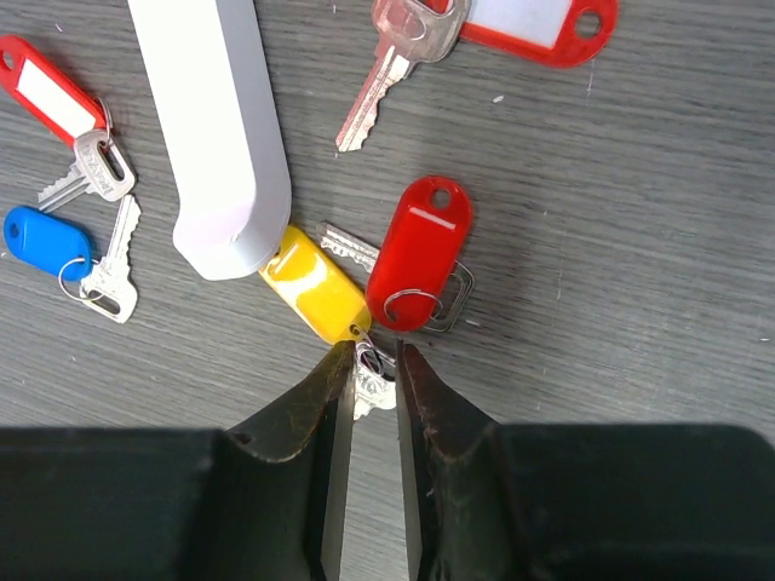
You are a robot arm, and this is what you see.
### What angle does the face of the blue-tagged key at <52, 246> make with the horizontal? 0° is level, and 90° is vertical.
6 degrees

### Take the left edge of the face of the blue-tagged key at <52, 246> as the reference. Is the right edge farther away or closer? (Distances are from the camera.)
closer

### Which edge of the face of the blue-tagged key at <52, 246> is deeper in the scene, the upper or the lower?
lower

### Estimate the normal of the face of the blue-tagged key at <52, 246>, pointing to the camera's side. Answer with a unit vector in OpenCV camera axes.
[-0.30, 0.16, -0.94]

